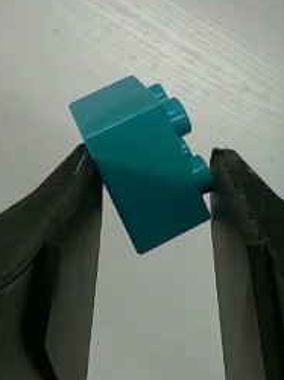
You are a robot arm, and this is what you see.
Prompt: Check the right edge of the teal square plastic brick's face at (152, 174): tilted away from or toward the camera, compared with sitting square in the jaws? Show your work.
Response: Normal (right, down, forward): (0.17, 0.44, -0.88)
Line between the fingertips: (1.00, 0.00, -0.04)
Result: away from the camera

